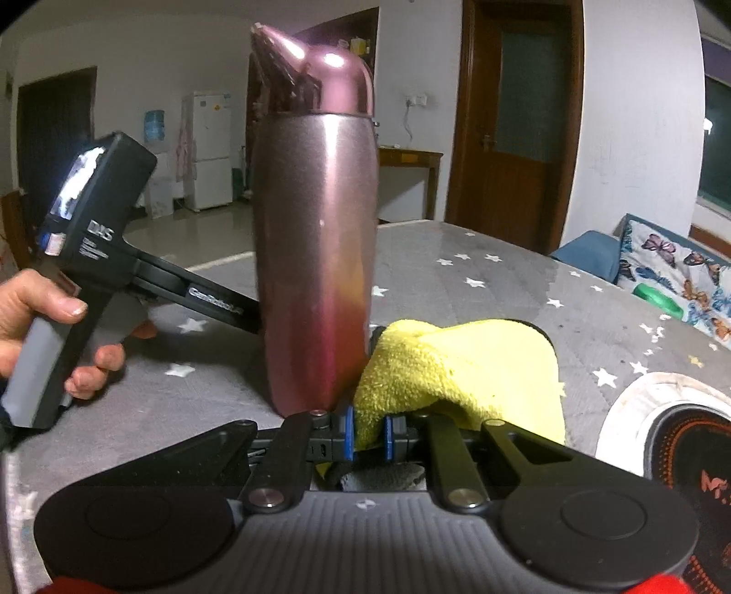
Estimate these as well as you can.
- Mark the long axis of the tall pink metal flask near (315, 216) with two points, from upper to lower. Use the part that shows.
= (325, 22) and (317, 415)
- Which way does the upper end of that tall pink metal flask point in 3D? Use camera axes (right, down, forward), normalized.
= [0.05, -0.94, -0.34]
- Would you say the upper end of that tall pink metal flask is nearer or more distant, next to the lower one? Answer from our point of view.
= nearer
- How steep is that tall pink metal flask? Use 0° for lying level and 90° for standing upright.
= 82°
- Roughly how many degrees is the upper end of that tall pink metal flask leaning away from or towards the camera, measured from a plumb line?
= 8° away
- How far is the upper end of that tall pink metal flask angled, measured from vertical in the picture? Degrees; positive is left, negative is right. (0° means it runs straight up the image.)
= -1
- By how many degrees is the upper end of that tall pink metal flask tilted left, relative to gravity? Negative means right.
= 0
